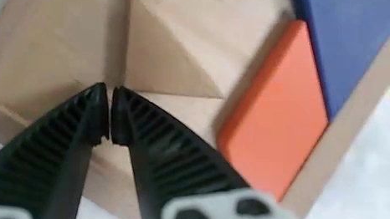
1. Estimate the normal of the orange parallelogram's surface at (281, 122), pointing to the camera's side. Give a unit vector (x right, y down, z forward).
(0.14, 0.19, -0.97)
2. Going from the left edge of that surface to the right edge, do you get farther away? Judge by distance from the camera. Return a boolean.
True
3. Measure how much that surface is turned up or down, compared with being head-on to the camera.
13° down
